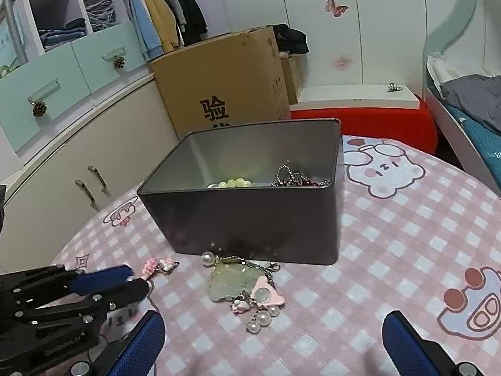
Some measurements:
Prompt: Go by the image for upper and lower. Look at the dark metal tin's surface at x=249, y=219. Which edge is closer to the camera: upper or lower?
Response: upper

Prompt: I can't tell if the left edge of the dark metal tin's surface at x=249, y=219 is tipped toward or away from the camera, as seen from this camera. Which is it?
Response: away

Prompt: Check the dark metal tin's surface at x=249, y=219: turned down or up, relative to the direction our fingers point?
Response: down

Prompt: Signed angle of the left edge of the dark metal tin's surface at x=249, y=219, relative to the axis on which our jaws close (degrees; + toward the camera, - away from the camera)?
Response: -14

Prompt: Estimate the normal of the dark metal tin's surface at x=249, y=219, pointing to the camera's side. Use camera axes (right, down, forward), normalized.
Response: (-0.29, 0.61, -0.73)

